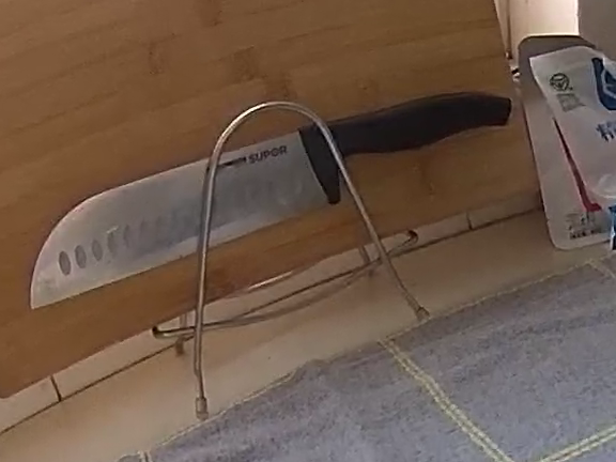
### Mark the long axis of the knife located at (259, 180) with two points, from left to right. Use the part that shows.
(25, 291) and (508, 100)

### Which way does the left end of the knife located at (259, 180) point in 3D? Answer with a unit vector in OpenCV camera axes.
x=-0.93, y=0.33, z=-0.15

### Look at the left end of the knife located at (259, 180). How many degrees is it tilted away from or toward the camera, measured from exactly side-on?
7 degrees toward

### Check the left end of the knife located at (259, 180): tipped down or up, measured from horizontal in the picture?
Down

